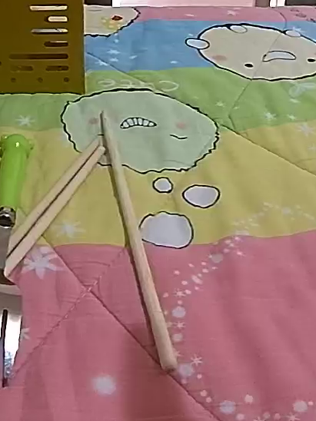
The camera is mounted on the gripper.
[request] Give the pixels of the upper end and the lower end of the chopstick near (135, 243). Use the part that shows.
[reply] (102, 111) and (171, 372)
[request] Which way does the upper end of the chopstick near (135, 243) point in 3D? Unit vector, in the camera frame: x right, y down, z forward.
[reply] x=-0.21, y=-0.63, z=0.74
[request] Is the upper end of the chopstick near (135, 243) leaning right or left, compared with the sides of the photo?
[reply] Left
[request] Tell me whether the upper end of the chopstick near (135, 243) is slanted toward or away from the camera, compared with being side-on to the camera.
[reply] Away from the camera
